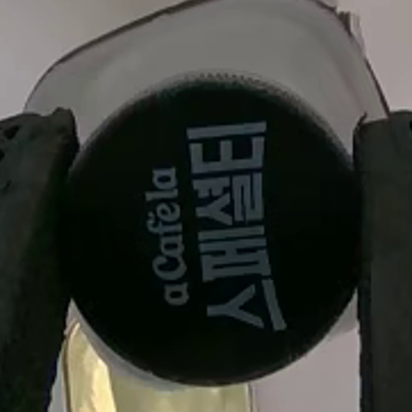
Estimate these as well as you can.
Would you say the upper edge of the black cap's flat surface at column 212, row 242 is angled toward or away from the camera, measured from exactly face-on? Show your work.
Normal (right, down, forward): x=-0.07, y=0.35, z=-0.93
Result: toward
